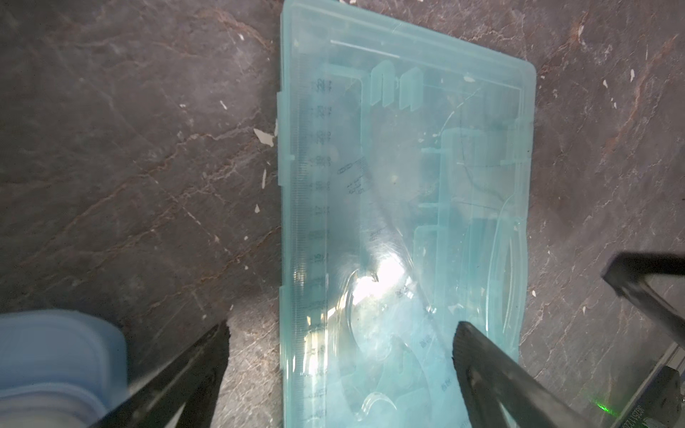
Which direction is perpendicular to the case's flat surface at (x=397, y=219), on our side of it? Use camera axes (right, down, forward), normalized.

(0.37, 0.11, -0.92)

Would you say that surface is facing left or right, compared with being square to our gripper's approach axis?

Right

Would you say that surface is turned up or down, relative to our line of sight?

Down

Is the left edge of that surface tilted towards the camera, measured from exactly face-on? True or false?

True

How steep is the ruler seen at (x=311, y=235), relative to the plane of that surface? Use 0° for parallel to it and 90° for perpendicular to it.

0°

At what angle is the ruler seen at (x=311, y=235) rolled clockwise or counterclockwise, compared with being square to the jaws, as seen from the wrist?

Clockwise by 2°

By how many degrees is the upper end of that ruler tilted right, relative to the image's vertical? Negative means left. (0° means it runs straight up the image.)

1

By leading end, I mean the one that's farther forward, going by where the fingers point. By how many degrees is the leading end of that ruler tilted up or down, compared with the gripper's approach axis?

Up by 68°

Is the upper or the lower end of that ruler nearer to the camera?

Upper

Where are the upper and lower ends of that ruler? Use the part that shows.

(x=314, y=72) and (x=307, y=427)

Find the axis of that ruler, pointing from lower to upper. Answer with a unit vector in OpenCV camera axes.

(0.03, -0.99, -0.11)

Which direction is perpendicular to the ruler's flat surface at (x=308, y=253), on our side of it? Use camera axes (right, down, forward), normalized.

(0.37, 0.11, -0.92)

